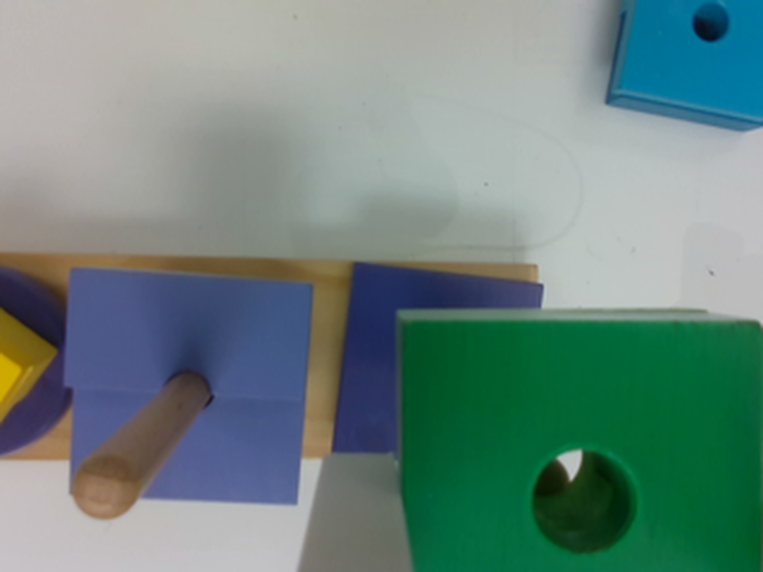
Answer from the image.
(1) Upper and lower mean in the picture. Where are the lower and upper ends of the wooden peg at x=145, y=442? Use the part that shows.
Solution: x=86, y=513 and x=200, y=377
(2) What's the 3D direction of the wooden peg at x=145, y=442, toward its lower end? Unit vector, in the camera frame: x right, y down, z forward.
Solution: x=0.07, y=0.09, z=-0.99
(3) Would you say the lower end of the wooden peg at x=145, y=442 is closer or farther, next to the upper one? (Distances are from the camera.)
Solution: Closer.
